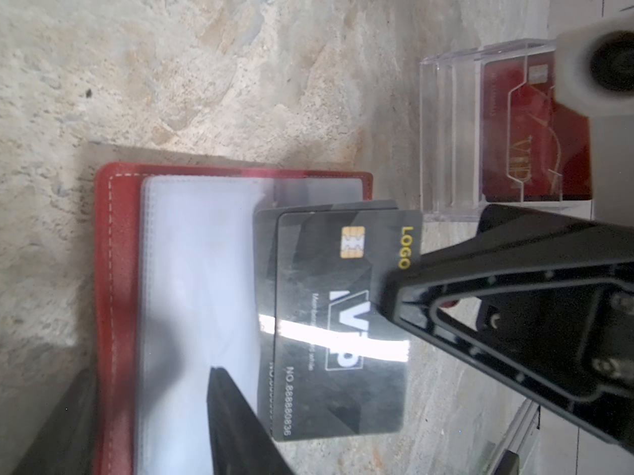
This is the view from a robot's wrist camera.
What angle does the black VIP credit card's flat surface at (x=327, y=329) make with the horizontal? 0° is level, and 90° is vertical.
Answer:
29 degrees
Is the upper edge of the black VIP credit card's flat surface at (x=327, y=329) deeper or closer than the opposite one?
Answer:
closer
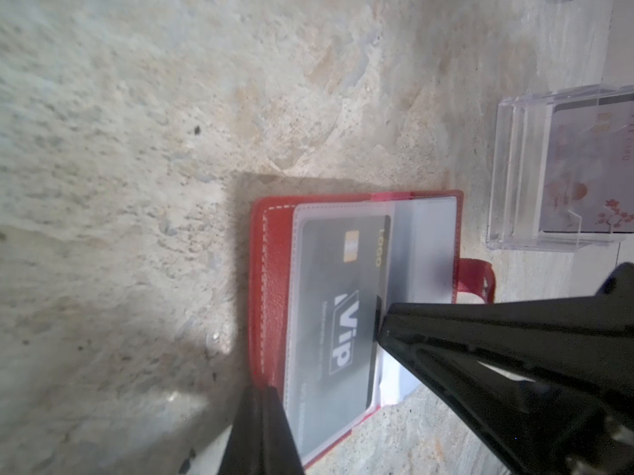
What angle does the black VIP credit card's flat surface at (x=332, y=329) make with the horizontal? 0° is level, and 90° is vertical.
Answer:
2 degrees
